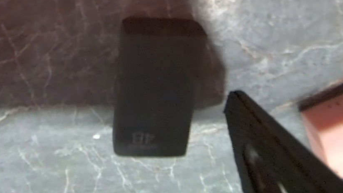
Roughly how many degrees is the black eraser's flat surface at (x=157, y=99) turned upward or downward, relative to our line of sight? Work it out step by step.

Normal (right, down, forward): x=0.23, y=0.68, z=-0.69
Result: 45 degrees down

